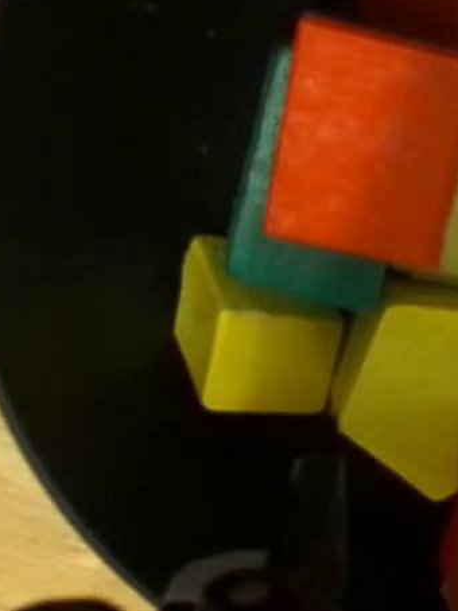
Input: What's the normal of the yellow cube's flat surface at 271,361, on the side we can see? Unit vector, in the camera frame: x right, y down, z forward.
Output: x=0.16, y=0.49, z=-0.86
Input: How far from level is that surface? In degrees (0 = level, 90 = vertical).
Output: 18 degrees
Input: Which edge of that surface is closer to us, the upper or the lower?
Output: upper
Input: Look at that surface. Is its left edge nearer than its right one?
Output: yes
